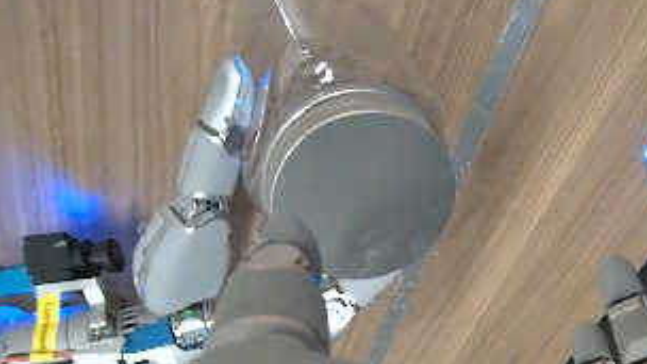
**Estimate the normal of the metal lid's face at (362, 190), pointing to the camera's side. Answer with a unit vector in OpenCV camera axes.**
x=0.09, y=0.39, z=-0.92

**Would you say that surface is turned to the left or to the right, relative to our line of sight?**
right

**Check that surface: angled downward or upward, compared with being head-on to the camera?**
down

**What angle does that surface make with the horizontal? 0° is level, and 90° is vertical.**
5°

